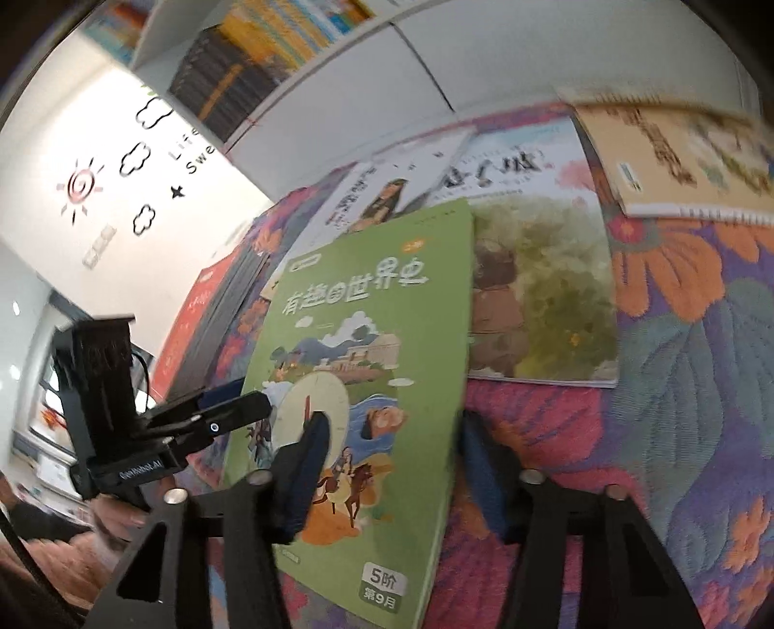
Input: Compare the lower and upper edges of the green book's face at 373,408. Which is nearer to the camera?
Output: the lower edge
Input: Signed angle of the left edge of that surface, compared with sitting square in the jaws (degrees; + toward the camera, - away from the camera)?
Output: -31
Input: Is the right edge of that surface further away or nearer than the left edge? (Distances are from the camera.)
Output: nearer
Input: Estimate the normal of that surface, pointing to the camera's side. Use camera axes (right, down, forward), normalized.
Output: [-0.53, -0.50, -0.69]
